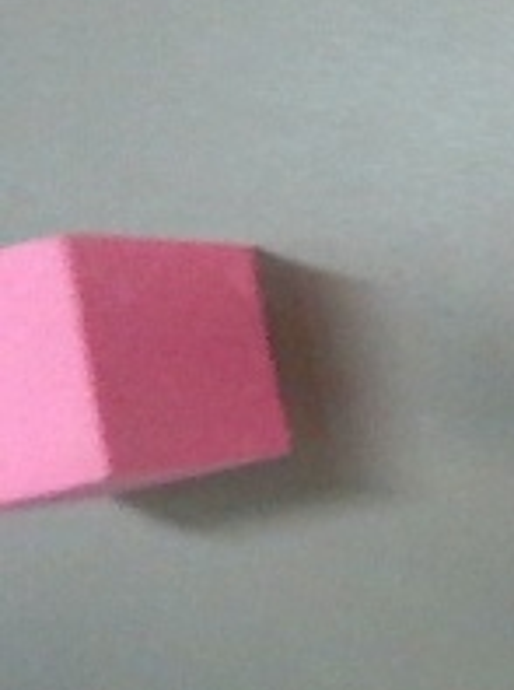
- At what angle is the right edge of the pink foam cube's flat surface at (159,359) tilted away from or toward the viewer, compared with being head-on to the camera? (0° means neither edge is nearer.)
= away by 47 degrees
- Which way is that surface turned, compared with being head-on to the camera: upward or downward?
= up
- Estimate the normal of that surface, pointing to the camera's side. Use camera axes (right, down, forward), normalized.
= x=0.75, y=-0.20, z=-0.63
